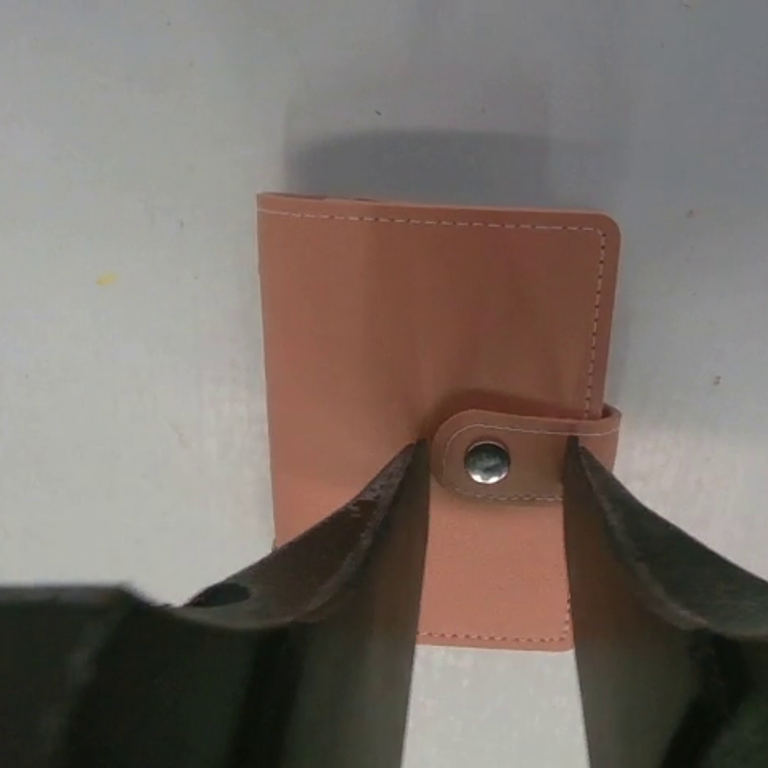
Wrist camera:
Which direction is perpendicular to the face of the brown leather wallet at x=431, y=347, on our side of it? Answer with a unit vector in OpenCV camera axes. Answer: (-0.21, 0.32, -0.92)
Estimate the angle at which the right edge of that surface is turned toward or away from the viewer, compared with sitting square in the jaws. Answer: toward by 3°
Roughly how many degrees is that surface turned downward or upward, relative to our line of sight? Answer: down by 16°
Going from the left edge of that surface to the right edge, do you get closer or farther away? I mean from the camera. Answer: closer
